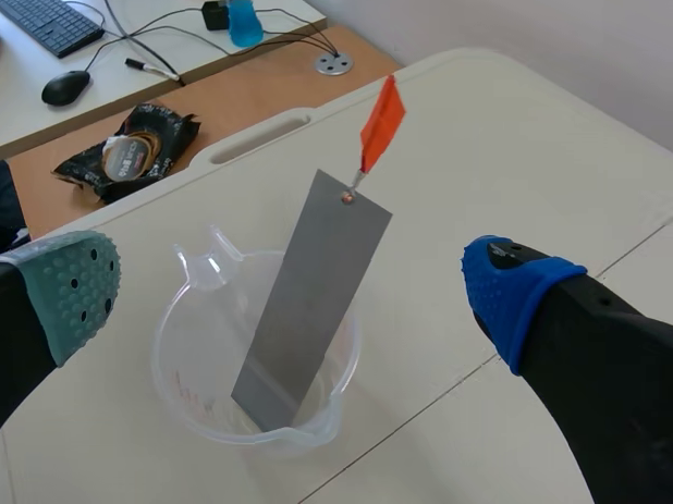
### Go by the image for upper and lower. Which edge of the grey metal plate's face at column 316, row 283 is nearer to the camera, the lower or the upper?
The upper edge

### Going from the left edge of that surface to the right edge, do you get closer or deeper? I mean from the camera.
Closer

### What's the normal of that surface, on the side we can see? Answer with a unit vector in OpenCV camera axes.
(-0.57, 0.14, -0.81)

